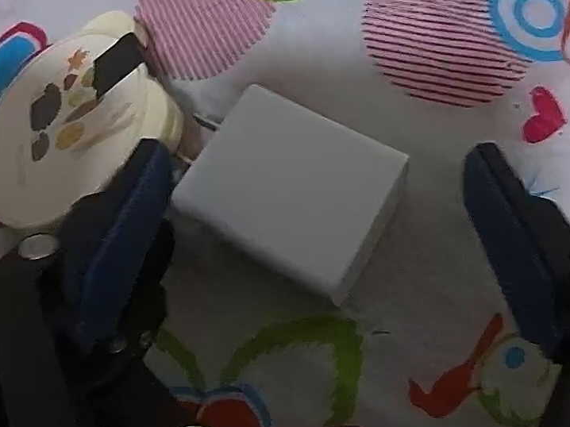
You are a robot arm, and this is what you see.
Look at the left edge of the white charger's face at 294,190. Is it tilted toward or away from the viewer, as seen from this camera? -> away
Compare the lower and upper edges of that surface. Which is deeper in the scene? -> upper
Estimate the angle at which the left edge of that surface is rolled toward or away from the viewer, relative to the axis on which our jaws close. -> away by 8°
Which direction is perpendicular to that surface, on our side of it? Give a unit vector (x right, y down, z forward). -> [-0.19, -0.27, -0.95]
